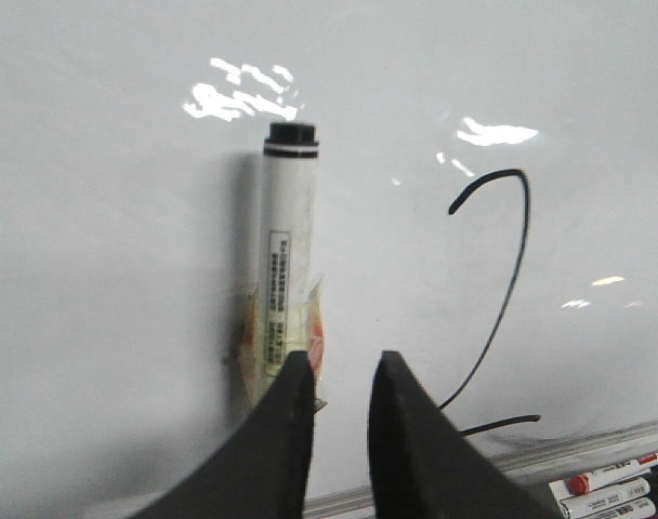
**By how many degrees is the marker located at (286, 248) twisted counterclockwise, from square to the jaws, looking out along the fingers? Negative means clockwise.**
0

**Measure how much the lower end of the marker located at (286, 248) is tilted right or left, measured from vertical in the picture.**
1 degree left

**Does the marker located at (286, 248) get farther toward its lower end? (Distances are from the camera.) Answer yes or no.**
Yes

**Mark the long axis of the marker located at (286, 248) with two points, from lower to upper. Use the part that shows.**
(283, 376) and (287, 122)

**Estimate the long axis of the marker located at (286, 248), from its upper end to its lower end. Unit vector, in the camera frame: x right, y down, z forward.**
[-0.04, 0.95, 0.31]

